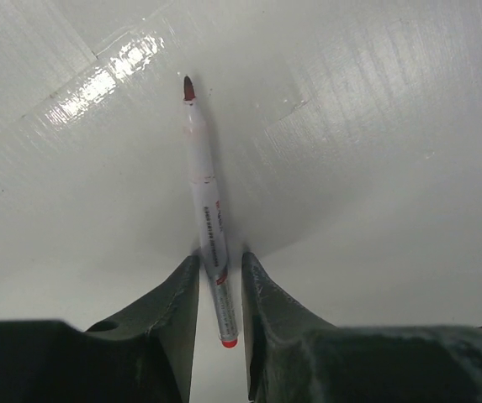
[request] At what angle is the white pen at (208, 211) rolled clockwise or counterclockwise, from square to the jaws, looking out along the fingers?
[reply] 6° counterclockwise
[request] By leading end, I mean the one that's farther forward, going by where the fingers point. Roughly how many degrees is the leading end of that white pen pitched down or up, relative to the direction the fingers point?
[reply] 72° up
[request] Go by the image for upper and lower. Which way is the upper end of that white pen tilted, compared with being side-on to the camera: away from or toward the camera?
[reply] Toward the camera
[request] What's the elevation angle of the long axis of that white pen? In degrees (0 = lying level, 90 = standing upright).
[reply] 3°
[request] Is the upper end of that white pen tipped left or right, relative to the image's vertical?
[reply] Left
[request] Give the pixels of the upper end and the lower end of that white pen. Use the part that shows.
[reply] (186, 76) and (230, 347)
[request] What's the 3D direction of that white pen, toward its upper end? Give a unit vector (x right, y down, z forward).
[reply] x=-0.09, y=-0.87, z=-0.49
